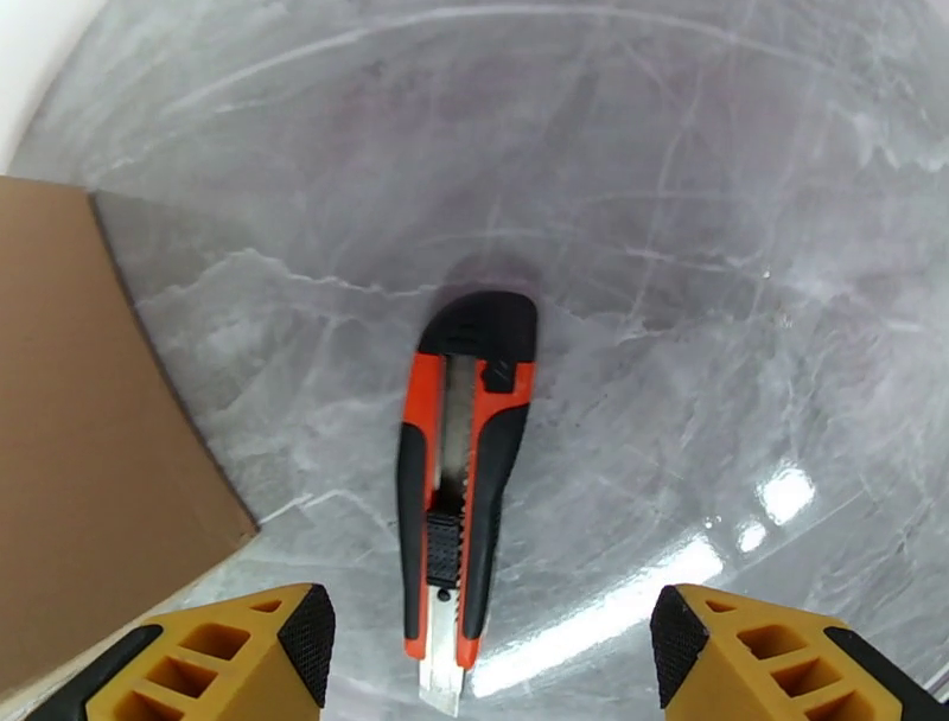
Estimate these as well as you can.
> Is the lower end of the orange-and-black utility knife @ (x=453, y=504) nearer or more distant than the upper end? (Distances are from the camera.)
more distant
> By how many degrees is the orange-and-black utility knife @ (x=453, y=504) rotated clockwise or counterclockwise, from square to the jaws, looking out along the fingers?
clockwise by 7°
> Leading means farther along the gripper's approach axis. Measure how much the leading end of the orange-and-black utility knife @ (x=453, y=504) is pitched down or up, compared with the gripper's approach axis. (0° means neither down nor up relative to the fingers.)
up by 69°
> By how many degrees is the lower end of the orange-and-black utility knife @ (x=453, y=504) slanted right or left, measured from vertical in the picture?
left by 5°
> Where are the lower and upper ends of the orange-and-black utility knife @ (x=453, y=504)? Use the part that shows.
(x=436, y=712) and (x=474, y=287)
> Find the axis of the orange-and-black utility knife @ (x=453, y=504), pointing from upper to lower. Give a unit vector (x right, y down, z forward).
x=-0.10, y=0.99, z=0.11
